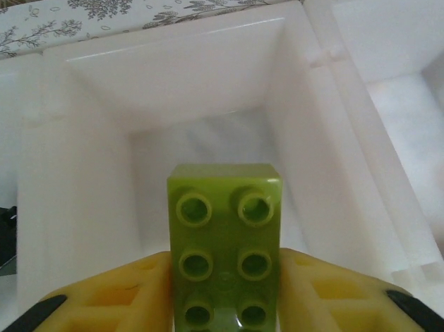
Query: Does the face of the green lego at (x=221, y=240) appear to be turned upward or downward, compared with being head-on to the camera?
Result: down
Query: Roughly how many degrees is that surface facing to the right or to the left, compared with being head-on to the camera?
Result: 1° left
